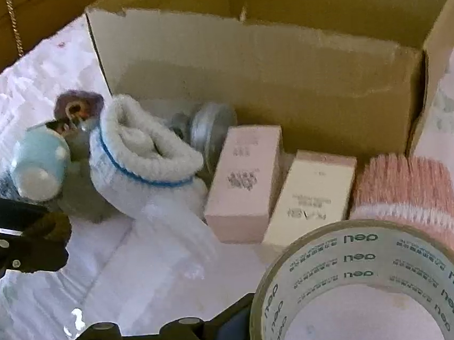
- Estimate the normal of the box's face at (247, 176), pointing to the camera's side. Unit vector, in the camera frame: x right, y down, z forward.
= x=-0.20, y=-0.69, z=-0.70
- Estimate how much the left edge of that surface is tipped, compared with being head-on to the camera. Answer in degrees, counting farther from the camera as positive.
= 13
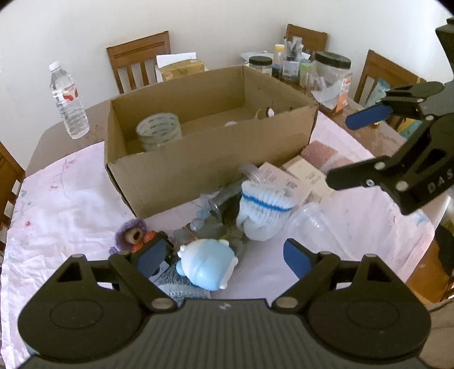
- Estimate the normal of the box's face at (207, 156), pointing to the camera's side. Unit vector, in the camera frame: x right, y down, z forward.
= x=0.42, y=0.69, z=-0.59
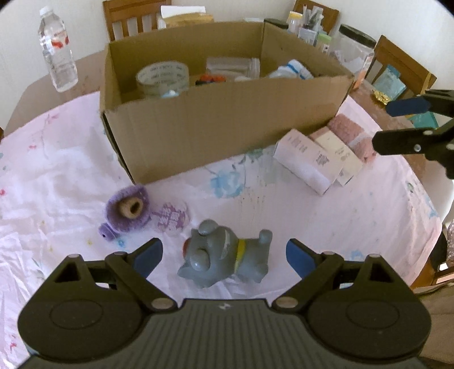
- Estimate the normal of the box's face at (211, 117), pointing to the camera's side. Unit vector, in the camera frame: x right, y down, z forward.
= x=0.40, y=0.80, z=-0.44
